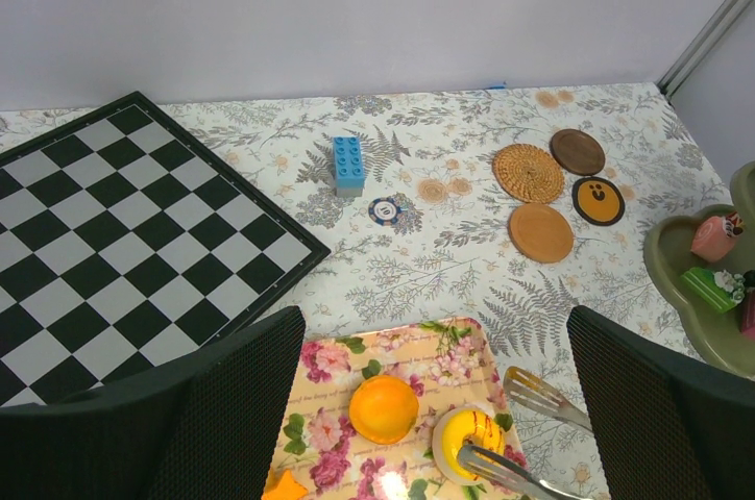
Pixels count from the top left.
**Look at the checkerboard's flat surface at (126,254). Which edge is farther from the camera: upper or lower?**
the upper edge

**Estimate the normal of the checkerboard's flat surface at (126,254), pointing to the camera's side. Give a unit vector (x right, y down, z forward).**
[0.10, -0.49, -0.87]

